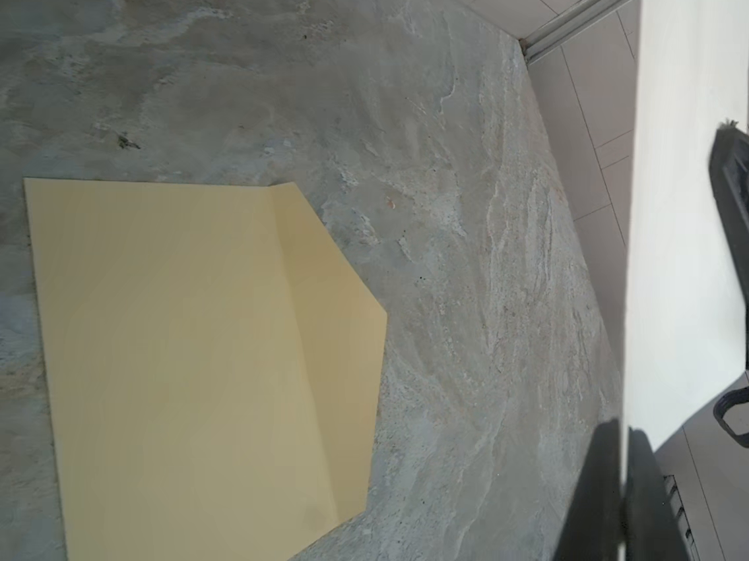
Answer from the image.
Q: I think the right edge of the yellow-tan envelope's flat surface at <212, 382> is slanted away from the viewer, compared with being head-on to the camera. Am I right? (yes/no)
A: Yes.
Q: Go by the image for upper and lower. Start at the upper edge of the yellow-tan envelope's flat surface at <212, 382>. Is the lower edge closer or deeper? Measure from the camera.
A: Closer.
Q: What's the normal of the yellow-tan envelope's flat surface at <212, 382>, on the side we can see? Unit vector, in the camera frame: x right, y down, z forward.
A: x=0.57, y=-0.28, z=-0.77
